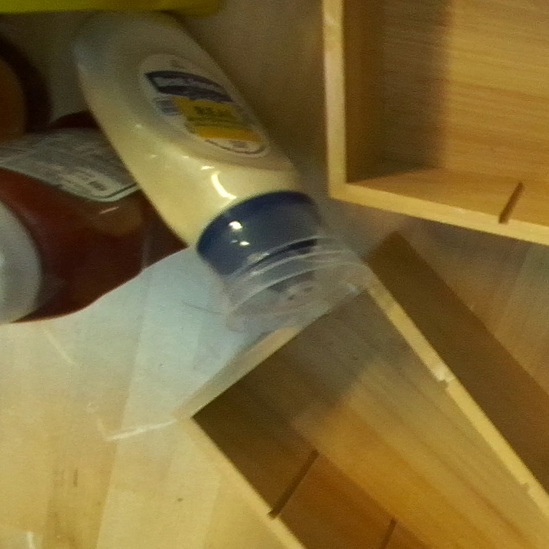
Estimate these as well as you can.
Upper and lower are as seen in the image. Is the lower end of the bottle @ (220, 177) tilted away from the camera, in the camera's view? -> no
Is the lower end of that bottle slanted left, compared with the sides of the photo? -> no
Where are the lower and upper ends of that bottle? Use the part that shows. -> (315, 316) and (106, 10)
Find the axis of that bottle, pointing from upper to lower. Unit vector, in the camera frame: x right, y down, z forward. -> (0.45, 0.77, -0.45)
